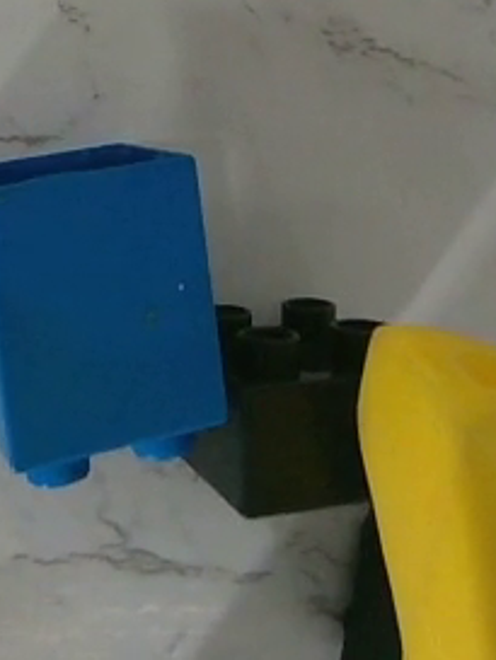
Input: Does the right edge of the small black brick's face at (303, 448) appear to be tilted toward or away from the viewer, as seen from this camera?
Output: Away.
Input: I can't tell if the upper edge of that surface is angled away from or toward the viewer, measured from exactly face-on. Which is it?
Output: Toward.
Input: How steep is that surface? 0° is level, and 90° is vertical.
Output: 2°.
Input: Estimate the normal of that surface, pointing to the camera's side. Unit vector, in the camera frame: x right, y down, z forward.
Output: x=0.42, y=0.25, z=-0.87
